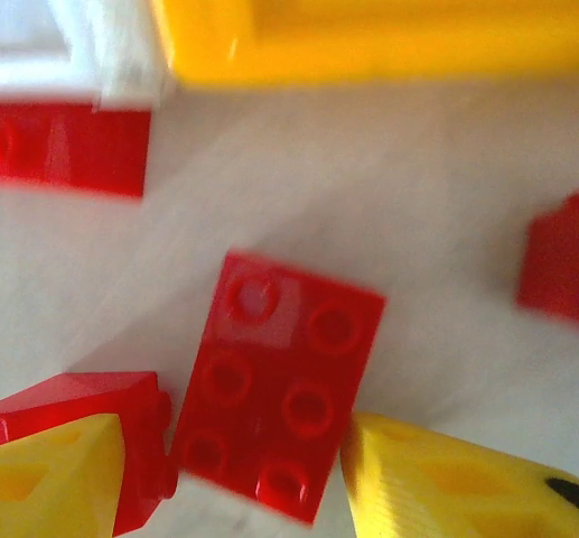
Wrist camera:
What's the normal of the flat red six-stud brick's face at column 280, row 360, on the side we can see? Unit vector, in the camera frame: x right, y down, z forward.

[-0.03, 0.02, -1.00]

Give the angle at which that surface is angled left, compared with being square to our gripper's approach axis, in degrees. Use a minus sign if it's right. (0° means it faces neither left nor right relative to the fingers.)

11

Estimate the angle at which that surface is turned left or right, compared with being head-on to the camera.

Left by 3°

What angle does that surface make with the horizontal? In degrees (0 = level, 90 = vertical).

4°

